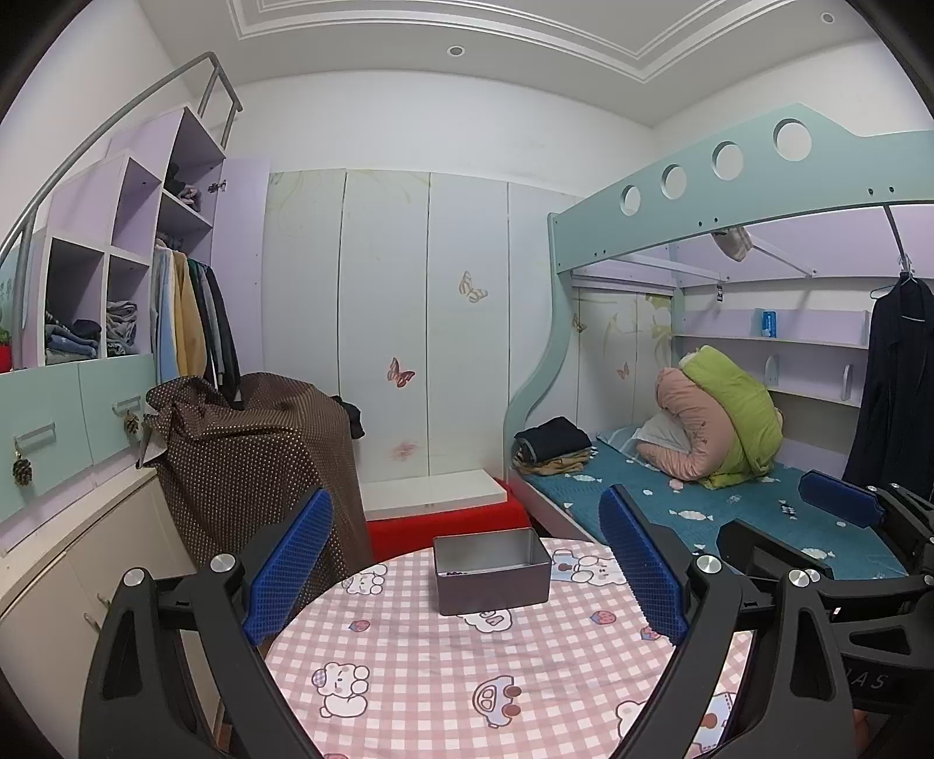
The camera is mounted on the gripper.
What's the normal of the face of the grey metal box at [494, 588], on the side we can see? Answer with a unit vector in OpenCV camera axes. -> (0.13, 0.11, -0.99)
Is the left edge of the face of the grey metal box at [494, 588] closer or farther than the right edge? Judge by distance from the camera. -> Closer
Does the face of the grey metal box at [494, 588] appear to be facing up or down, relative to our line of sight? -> Down
